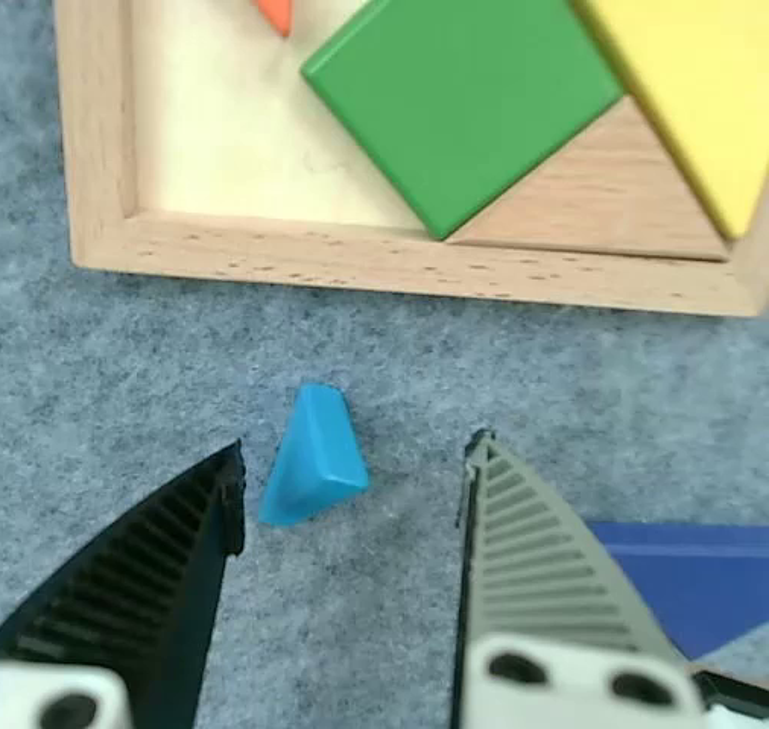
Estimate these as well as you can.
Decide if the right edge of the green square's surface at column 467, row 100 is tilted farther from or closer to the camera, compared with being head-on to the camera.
farther
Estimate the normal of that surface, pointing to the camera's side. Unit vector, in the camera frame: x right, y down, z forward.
(0.14, 0.43, -0.89)
